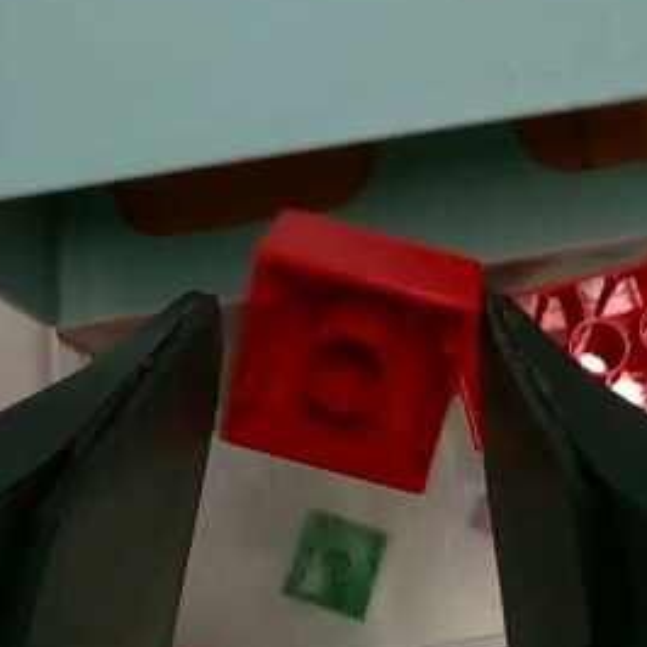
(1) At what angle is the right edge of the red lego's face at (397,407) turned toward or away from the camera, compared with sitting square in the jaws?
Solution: 4° toward.
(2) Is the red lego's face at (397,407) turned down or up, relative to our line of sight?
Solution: Down.
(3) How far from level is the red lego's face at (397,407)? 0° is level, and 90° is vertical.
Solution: 28°.
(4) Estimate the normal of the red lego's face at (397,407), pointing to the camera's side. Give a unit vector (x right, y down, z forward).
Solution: x=-0.14, y=0.19, z=-0.97
